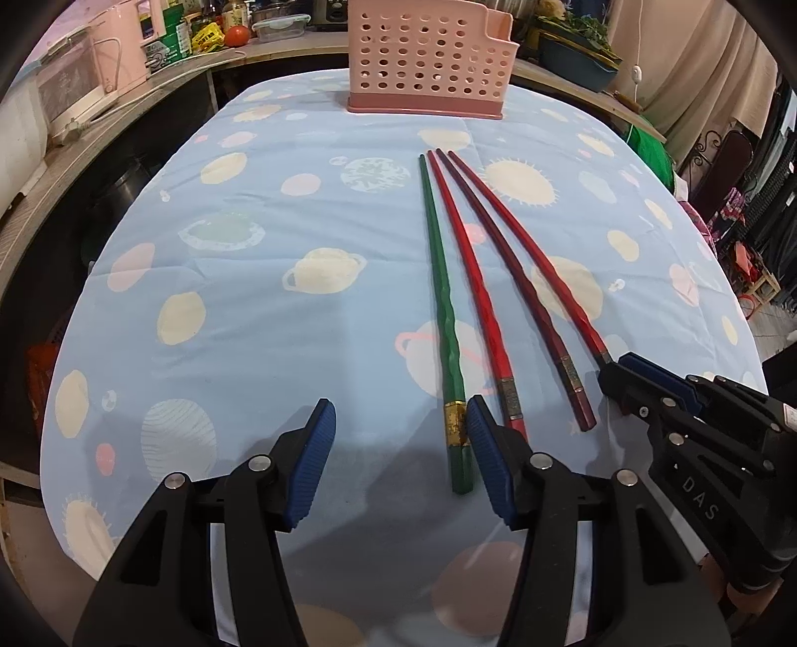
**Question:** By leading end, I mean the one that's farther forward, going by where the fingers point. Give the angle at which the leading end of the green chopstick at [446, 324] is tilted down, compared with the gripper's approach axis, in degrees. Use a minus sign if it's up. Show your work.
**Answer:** Ends: upper [421, 154]; lower [460, 494]
Axis, lower to upper (right, down, forward): x=-0.03, y=-0.87, z=0.49
Fingers: x=-0.01, y=-0.27, z=0.96
Result: -45

